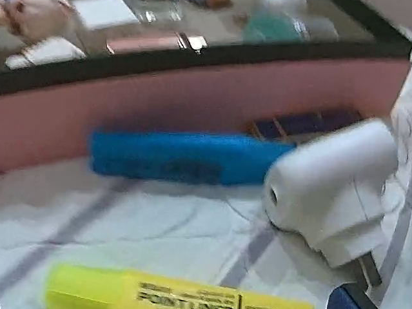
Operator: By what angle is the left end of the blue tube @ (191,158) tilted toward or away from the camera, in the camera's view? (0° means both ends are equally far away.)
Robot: 7 degrees toward the camera.
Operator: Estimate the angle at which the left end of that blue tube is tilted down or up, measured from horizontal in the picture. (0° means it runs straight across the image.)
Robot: 3 degrees up.
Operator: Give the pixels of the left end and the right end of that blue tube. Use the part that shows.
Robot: (89,153) and (293,164)
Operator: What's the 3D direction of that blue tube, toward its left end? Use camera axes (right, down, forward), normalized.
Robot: [-0.99, -0.05, -0.14]
